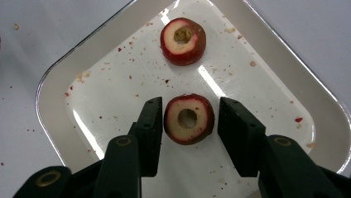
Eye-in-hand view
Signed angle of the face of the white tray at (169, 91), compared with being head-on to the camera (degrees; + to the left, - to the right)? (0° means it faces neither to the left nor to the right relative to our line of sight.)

11

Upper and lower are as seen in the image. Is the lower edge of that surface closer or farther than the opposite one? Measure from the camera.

Closer.

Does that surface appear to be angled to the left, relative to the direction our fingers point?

Yes.

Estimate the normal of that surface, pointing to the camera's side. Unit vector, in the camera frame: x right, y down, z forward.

(-0.15, -0.10, -0.98)

